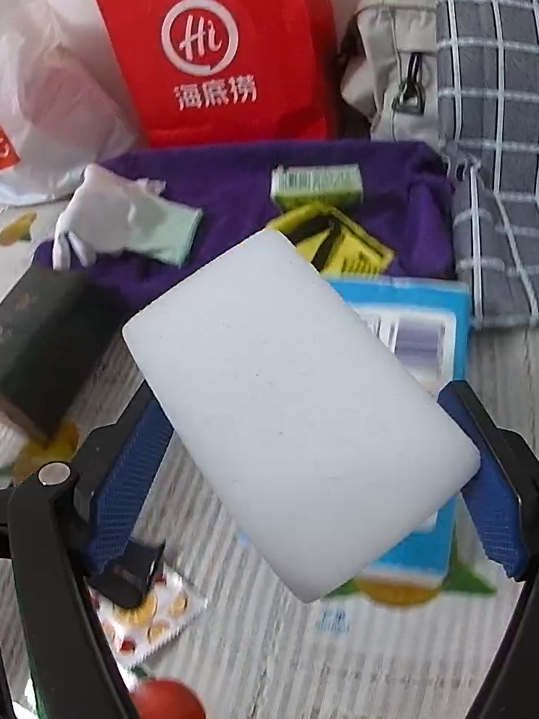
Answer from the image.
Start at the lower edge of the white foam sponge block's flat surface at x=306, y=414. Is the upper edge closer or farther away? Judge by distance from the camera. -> Farther away.
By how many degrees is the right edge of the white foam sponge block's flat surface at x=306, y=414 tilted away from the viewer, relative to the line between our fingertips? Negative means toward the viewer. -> -7
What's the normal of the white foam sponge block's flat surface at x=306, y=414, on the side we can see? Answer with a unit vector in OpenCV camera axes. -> x=-0.19, y=-0.36, z=-0.91
